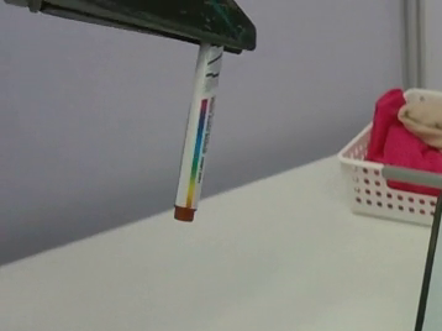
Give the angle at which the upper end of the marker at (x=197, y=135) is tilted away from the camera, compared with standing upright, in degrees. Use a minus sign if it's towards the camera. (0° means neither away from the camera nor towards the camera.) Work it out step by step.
Ends: upper (x=212, y=45); lower (x=184, y=221)
Axis, lower to upper (right, down, forward): x=0.20, y=-0.98, z=0.01
Up: x=-0.18, y=-0.89, z=-0.42
Result: 25
